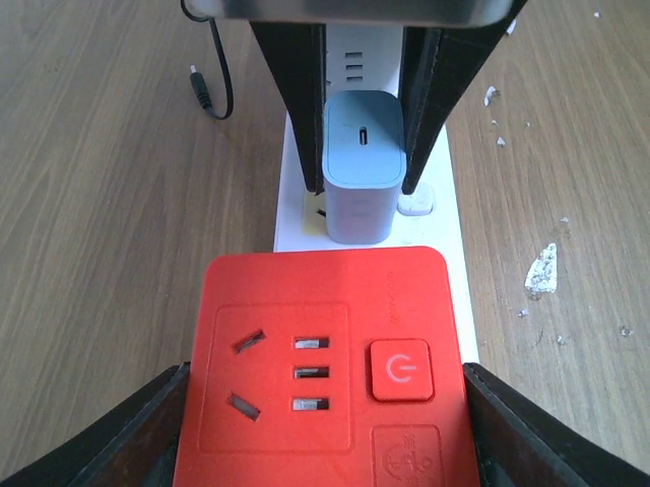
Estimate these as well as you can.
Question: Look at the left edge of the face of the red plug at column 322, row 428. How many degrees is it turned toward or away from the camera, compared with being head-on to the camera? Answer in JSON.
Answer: {"direction": "away", "degrees": 5}

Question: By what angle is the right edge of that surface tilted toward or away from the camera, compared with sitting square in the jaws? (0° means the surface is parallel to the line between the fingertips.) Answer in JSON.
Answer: {"direction": "toward", "degrees": 5}

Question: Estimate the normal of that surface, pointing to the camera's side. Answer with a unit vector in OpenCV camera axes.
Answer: (-0.09, -0.44, -0.89)

